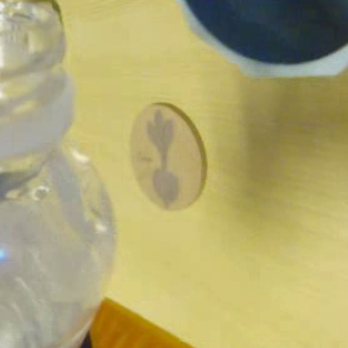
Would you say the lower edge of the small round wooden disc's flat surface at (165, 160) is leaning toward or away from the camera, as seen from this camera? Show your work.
Normal (right, down, forward): (-0.80, 0.13, -0.59)
Result: away
